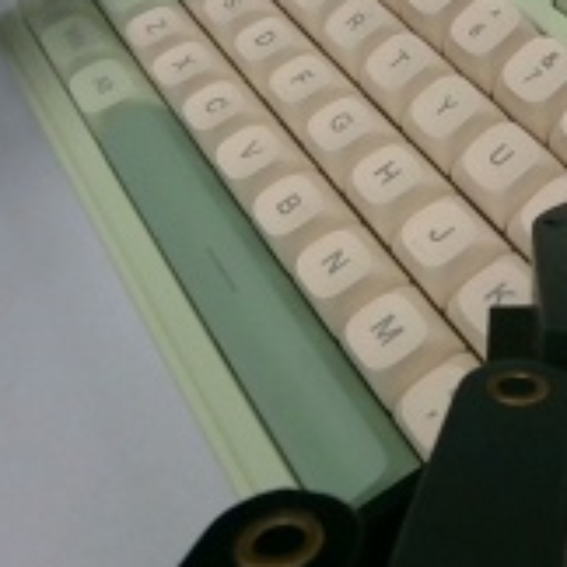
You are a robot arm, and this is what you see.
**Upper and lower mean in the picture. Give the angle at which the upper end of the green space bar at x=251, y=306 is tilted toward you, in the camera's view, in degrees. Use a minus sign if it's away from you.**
-41

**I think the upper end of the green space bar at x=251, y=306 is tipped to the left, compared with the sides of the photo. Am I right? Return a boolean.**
True

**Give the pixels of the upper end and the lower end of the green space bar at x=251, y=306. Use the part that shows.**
x=122, y=103 and x=375, y=498

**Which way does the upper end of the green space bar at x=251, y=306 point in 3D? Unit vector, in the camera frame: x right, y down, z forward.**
x=-0.44, y=-0.66, z=0.61

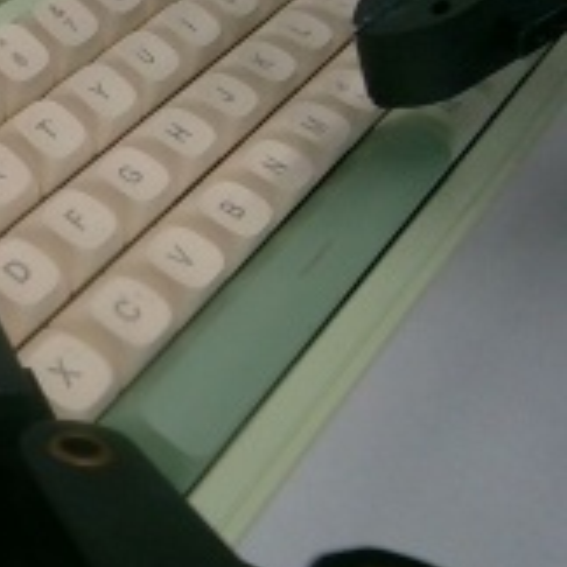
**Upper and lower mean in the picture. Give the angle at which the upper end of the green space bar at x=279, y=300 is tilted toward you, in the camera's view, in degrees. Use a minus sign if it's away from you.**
-49

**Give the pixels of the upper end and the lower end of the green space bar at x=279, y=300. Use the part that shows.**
x=440, y=115 and x=142, y=458

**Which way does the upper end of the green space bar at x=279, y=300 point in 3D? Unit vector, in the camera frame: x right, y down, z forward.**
x=0.42, y=-0.55, z=0.72

